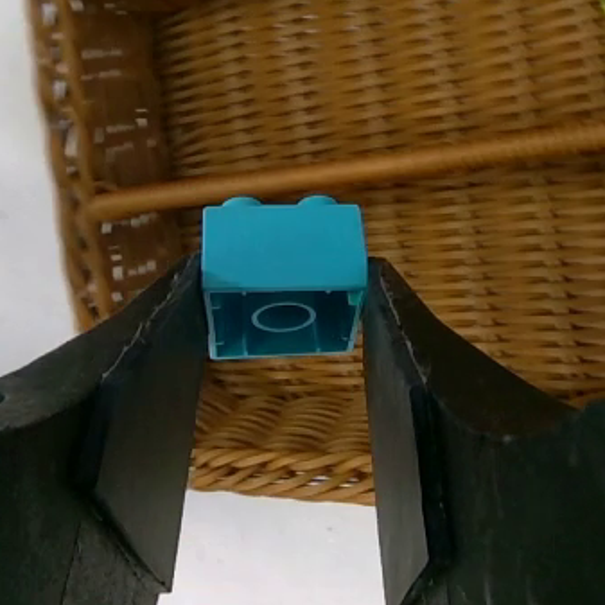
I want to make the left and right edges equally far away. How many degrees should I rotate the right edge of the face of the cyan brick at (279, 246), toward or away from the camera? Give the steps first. Normal (right, down, forward): [0.06, -0.45, -0.89]
Result: turn it 2° toward the camera
